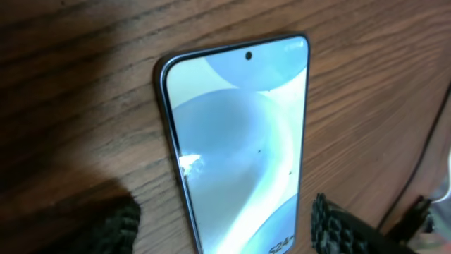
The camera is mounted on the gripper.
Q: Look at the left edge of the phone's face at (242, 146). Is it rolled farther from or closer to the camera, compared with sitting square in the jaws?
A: closer to the camera
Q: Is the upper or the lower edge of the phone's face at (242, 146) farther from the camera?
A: the lower edge
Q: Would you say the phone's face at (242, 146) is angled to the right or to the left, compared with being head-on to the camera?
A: to the right
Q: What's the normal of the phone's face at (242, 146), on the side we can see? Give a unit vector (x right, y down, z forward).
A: (0.52, 0.34, -0.79)
